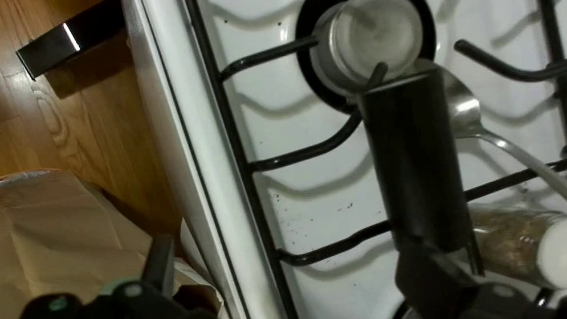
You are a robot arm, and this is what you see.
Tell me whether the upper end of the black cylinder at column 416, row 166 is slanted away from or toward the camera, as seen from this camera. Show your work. Ends: upper column 395, row 80; lower column 437, row 253
Axis, lower to upper (right, down, forward): x=-0.30, y=-0.94, z=-0.14
Result: toward the camera
